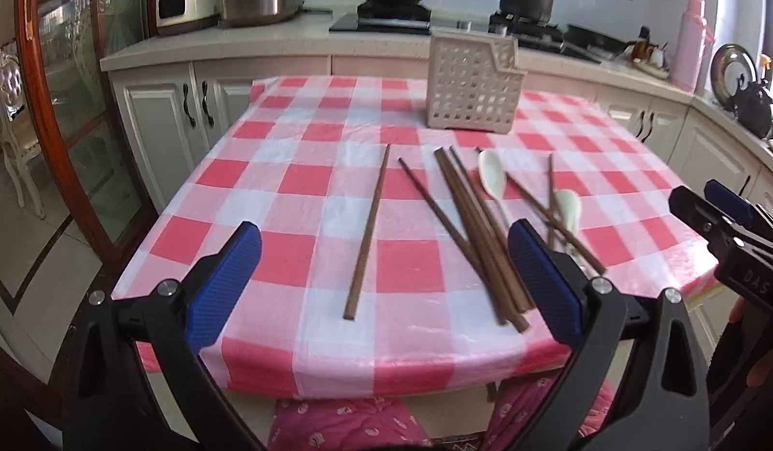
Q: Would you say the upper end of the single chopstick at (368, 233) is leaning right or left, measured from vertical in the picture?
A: Right
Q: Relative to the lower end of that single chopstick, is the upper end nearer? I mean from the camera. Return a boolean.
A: False
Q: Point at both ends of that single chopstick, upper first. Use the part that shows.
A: (388, 145) and (348, 320)
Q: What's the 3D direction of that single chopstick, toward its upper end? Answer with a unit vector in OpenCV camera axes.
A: x=0.12, y=-0.70, z=0.70
